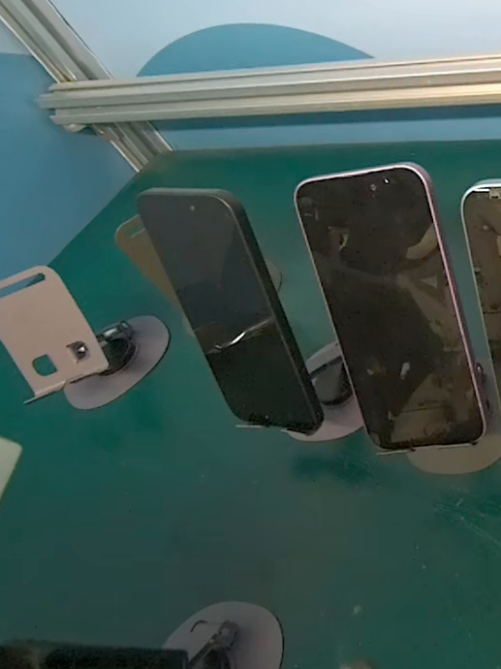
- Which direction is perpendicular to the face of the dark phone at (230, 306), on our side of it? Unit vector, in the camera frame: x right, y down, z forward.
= x=-0.66, y=0.50, z=-0.57
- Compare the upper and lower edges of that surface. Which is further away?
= lower
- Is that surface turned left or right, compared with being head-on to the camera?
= left
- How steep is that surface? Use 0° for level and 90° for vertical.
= 69°
